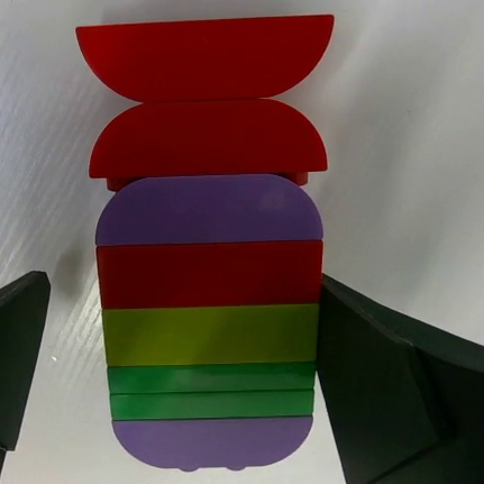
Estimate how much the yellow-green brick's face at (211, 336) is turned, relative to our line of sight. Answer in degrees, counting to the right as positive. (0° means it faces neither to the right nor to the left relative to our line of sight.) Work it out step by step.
Normal (right, down, forward): (0.11, 0.29, -0.95)
Result: 3
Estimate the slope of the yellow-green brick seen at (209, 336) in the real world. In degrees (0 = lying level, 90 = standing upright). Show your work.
Ends: right (320, 336); left (101, 336)
Axis, left to right (right, down, forward): (0.99, -0.01, 0.12)
Up: (0.12, 0.32, -0.94)
Result: 1 degree
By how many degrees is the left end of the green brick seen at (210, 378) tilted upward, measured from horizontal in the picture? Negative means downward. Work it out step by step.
Ends: left (107, 379); right (316, 377)
Result: -1
